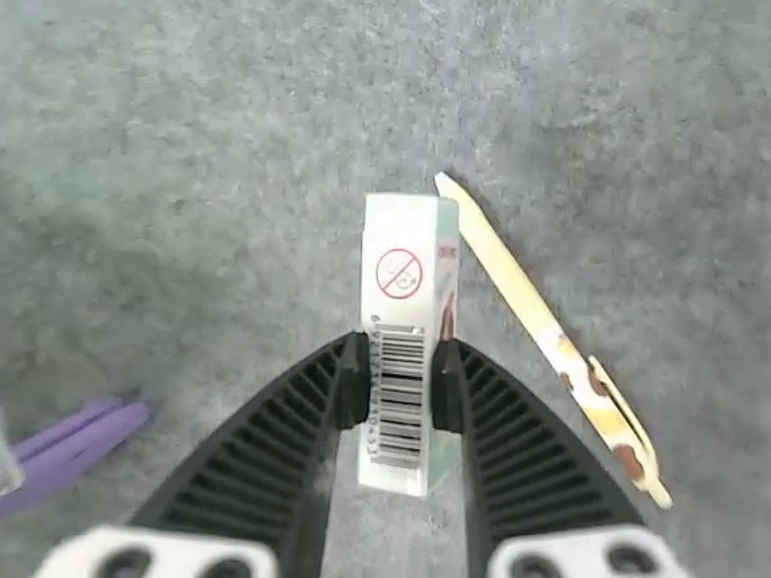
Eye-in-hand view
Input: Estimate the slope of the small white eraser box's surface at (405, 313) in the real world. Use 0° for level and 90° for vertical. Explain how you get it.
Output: Normal (right, down, forward): x=-0.30, y=0.03, z=-0.95
Up: x=-0.08, y=0.03, z=-1.00
Result: 13 deg
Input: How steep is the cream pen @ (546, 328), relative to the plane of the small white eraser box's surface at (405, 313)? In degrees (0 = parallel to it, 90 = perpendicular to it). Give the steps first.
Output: Ends: lower (673, 505); upper (436, 174)
Axis, upper to lower (right, down, forward): x=0.58, y=0.81, z=-0.03
Other normal: x=-0.30, y=0.03, z=-0.95
Result: 6 deg
